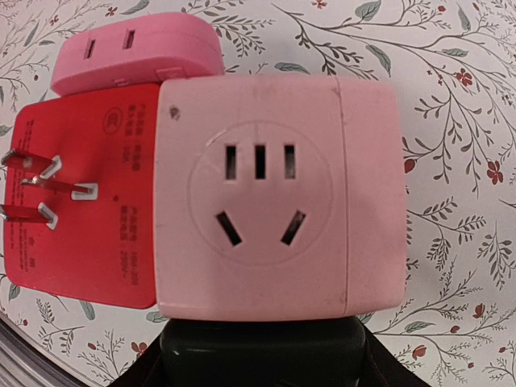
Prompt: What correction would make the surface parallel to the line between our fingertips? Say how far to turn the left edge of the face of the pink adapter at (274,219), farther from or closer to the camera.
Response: 0°

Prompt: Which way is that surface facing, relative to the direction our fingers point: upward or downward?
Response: upward

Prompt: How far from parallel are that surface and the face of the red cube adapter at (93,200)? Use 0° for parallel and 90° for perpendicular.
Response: 2°

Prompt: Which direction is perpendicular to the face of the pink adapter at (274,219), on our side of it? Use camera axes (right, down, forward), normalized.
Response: (0.00, -0.08, -1.00)

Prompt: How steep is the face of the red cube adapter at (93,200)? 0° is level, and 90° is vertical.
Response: 5°

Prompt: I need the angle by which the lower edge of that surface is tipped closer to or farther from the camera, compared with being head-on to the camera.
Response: 6° closer to the camera

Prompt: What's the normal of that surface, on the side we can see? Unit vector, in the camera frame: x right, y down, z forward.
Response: (0.00, -0.11, -0.99)

